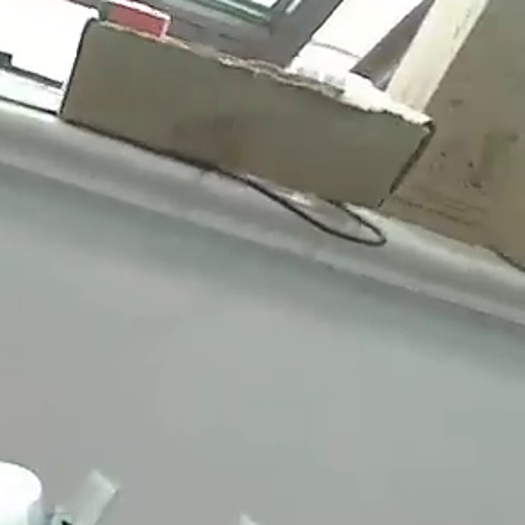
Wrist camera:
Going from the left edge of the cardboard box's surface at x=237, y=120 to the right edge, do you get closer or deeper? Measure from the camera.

Deeper.

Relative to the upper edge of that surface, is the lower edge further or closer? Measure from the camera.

Further.

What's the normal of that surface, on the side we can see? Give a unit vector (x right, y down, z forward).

x=0.23, y=0.40, z=-0.89

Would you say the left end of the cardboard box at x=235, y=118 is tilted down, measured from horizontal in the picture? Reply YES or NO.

NO

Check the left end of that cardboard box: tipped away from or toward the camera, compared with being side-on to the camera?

Toward.

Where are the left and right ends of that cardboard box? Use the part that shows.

x=72, y=71 and x=412, y=169

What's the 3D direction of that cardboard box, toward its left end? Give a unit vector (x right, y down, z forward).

x=-0.89, y=-0.28, z=-0.36

